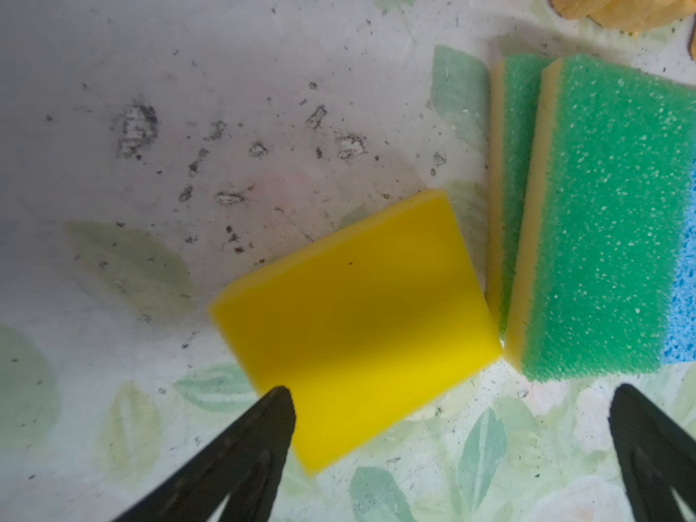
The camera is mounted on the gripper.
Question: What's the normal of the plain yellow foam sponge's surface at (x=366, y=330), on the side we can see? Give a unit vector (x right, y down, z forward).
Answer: x=0.02, y=0.21, z=-0.98

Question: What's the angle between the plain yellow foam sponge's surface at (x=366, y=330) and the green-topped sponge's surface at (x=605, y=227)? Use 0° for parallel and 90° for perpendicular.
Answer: 2°

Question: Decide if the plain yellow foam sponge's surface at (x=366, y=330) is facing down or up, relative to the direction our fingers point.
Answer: up

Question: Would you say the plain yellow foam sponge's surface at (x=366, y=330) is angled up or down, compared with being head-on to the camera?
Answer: down

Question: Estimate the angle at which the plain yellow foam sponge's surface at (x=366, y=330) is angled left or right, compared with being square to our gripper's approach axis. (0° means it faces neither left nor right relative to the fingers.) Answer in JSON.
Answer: {"direction": "right", "degrees": 19}

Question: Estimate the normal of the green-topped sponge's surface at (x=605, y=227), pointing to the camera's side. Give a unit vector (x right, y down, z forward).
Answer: x=-0.01, y=0.23, z=-0.97

